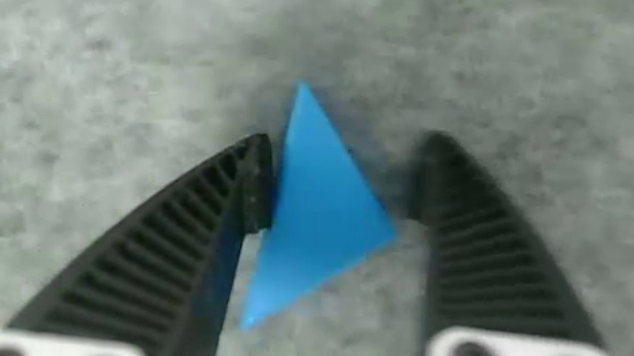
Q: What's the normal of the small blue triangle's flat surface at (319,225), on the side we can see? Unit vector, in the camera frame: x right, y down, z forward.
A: x=-0.08, y=0.15, z=-0.99
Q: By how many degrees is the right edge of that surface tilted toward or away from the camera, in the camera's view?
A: 5 degrees toward
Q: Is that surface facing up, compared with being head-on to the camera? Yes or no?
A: no
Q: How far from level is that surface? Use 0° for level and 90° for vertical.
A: 4 degrees
